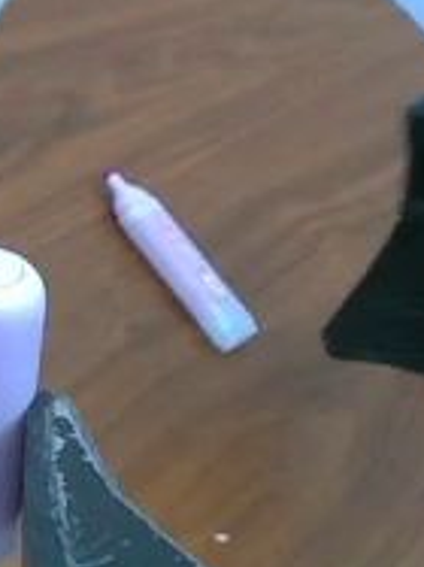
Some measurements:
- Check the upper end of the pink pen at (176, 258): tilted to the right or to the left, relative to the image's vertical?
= to the left
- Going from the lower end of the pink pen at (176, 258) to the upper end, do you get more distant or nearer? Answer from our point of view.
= more distant
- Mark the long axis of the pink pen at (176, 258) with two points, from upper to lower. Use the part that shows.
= (109, 175) and (244, 343)
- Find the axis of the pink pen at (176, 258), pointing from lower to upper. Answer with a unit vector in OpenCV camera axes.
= x=-0.61, y=-0.77, z=0.18
